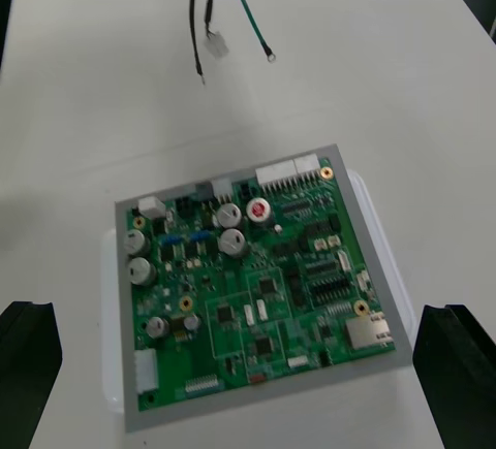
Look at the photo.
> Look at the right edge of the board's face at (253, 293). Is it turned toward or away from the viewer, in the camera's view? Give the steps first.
Normal (right, down, forward): x=-0.17, y=-0.24, z=-0.96
Result: Toward the viewer.
